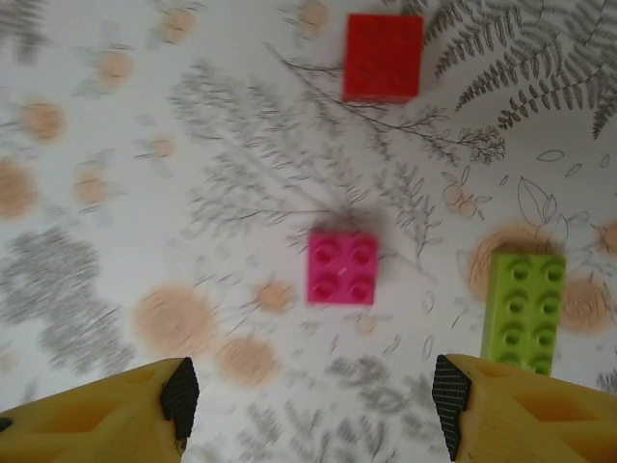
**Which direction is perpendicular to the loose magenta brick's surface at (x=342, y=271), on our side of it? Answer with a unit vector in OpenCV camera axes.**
(-0.03, 0.14, -0.99)

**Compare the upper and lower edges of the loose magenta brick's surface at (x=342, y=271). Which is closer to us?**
Upper

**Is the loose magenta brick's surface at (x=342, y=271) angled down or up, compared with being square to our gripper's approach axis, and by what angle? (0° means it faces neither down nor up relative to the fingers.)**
Up by 17 degrees

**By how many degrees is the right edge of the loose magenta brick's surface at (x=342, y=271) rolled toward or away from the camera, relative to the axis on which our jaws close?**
Toward by 1 degree

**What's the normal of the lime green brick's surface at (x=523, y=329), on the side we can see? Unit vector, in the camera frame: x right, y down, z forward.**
(-0.06, 0.15, -0.99)

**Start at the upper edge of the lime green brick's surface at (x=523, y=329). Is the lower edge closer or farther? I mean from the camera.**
Farther

